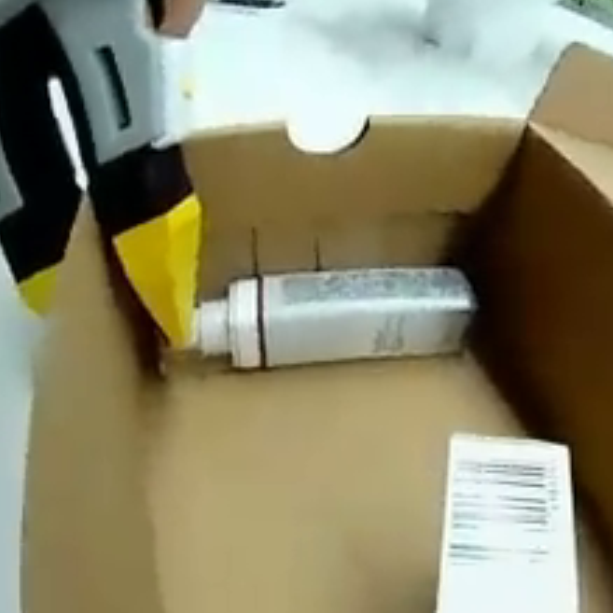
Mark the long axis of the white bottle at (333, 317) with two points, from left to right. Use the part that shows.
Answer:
(193, 331) and (474, 311)
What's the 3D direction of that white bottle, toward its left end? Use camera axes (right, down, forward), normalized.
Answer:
[-1.00, 0.06, -0.05]
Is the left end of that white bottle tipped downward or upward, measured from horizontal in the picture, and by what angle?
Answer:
4° down
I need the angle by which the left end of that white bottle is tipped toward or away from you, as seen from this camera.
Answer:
6° toward
